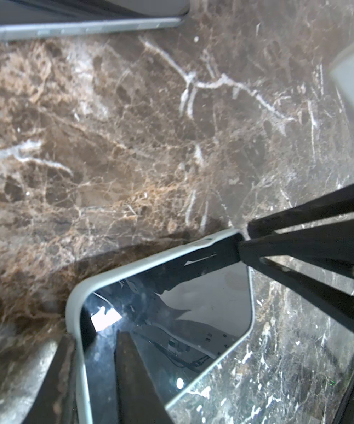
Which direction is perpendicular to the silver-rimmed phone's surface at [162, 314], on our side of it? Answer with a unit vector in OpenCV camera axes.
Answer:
(0.80, -0.04, -0.60)
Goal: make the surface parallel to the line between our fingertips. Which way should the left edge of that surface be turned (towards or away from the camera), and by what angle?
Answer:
Turn it away from the camera by 34°.
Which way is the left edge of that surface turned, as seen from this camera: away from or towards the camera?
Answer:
Towards the camera.
